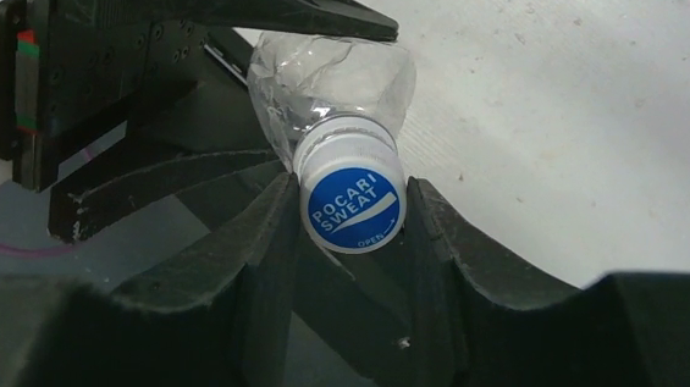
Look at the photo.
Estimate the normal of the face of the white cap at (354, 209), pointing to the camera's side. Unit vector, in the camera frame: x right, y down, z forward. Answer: (0.01, 0.50, -0.87)
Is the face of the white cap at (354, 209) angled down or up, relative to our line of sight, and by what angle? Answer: 32° down
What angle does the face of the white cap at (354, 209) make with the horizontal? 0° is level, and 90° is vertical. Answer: 23°
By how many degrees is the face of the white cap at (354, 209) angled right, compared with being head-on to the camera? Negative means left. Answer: 2
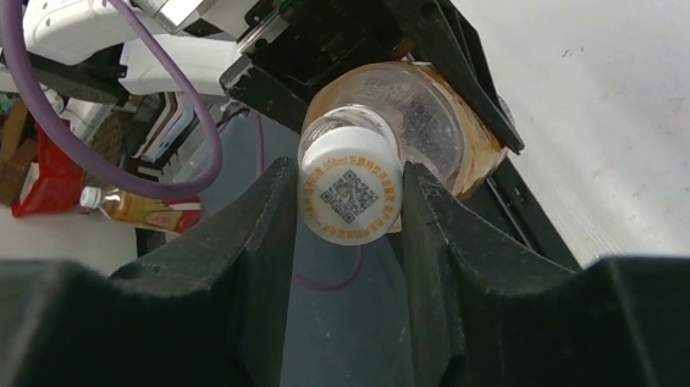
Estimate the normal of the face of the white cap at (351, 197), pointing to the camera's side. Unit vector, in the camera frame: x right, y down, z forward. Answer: (-0.01, 0.39, -0.92)
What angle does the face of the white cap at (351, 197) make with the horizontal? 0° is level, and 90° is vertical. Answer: 55°
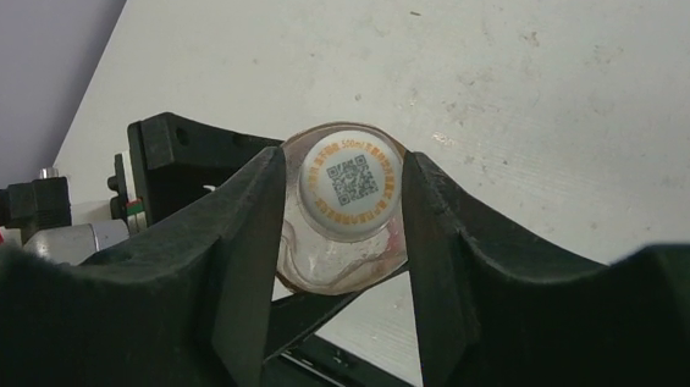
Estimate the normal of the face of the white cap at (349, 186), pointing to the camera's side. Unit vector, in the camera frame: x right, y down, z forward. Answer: (0.06, 0.12, -0.99)
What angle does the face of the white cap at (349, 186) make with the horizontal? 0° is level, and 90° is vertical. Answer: 25°
